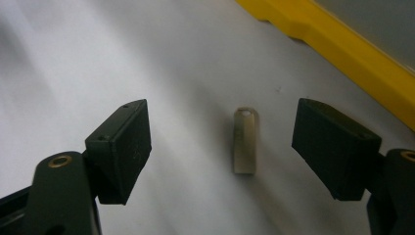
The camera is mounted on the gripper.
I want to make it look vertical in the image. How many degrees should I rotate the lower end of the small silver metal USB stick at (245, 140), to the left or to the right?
Turn it 2° right
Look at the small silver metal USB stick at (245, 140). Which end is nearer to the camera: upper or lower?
Lower
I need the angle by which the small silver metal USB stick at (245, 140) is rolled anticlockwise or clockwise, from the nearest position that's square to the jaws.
5° clockwise
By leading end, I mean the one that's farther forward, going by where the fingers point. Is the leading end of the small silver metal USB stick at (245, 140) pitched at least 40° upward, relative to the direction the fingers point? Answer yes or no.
Yes
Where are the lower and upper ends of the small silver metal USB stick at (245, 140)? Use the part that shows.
(243, 174) and (246, 108)
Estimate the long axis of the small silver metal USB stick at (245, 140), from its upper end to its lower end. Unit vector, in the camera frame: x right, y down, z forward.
[-0.08, 0.97, -0.23]
